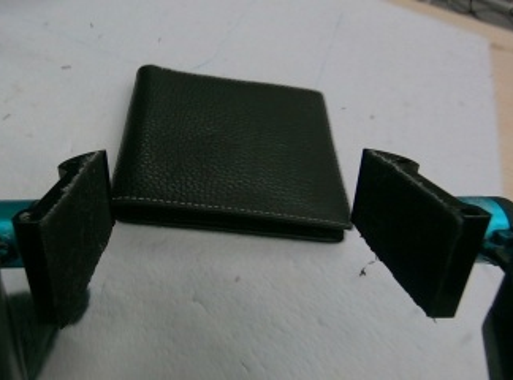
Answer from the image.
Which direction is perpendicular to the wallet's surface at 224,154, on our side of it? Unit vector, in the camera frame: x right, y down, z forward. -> x=0.26, y=-0.56, z=-0.79
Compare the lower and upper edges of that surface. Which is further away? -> upper
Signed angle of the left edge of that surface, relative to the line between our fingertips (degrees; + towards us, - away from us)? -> 8
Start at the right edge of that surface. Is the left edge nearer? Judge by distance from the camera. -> yes
